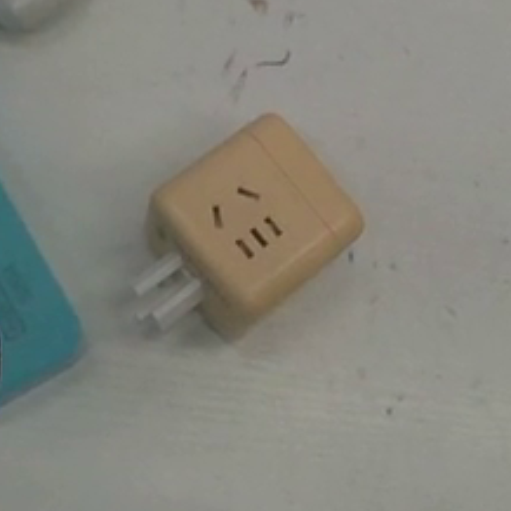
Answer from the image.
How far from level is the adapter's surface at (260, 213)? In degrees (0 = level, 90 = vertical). 1°.
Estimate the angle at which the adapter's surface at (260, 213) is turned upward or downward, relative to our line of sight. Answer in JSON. {"direction": "up", "degrees": 16}
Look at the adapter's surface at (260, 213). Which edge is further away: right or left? Right.
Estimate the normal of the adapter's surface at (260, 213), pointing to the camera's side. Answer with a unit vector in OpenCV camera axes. [0.15, -0.23, -0.96]
